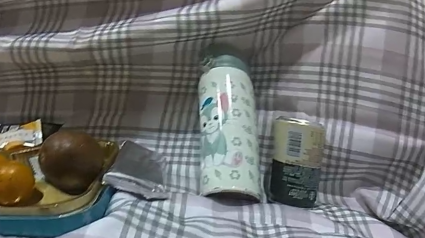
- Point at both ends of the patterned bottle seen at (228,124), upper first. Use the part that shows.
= (224,48) and (228,201)
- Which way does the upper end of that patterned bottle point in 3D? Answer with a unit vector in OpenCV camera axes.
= (0.02, -0.86, 0.51)
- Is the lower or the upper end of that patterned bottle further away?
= the upper end
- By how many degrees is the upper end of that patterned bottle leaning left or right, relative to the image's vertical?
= 1° left
